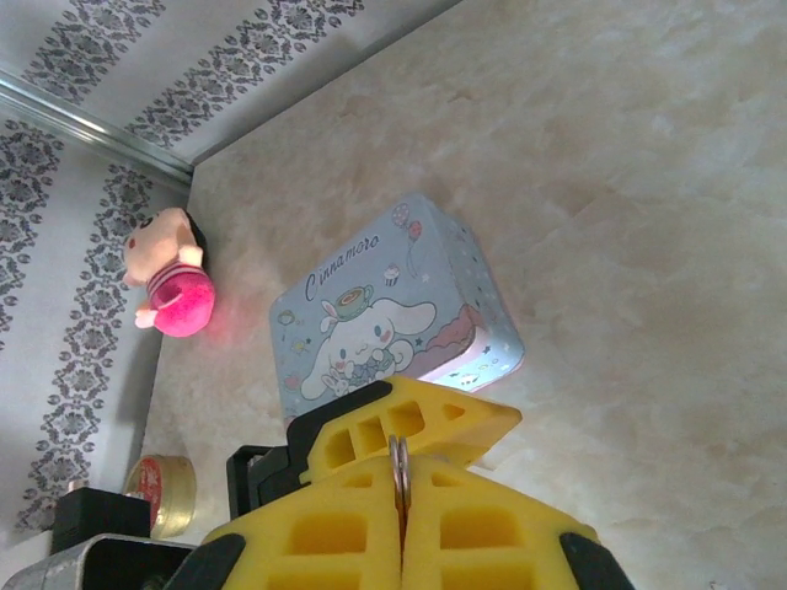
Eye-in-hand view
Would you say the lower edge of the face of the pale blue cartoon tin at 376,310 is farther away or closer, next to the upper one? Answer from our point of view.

closer

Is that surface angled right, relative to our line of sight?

no

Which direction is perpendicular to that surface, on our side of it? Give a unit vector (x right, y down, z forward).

x=-0.63, y=-0.23, z=-0.74

